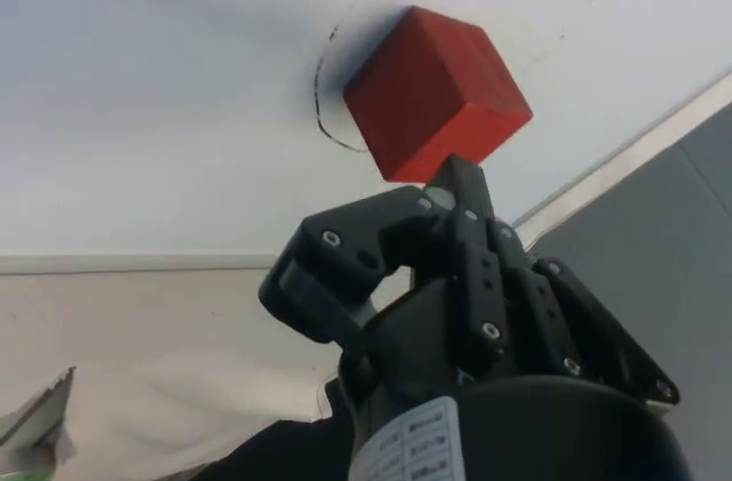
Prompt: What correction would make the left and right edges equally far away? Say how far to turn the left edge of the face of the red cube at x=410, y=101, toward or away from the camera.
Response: turn it 42° toward the camera

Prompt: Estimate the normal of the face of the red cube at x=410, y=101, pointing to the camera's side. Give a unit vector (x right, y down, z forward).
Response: x=-0.71, y=0.05, z=-0.70

